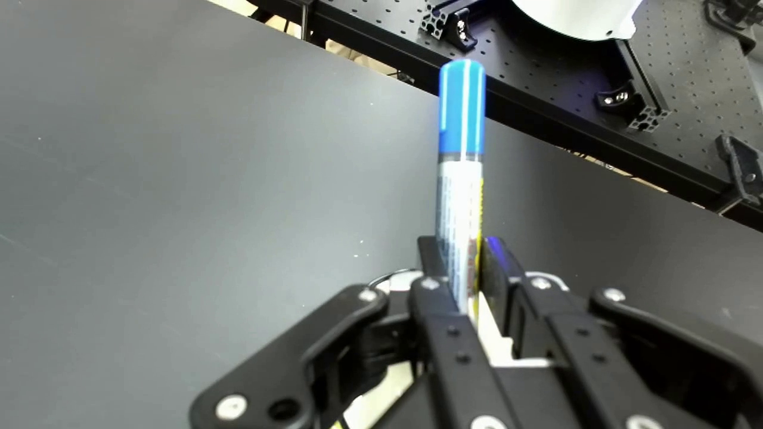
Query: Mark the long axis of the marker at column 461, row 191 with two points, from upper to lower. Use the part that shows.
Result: column 461, row 59 and column 461, row 319
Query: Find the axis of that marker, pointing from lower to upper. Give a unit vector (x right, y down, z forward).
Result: (0.01, -1.00, 0.09)
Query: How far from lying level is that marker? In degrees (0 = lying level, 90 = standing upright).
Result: 31°
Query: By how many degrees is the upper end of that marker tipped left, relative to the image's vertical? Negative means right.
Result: 0
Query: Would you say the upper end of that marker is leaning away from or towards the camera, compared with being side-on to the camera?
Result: away
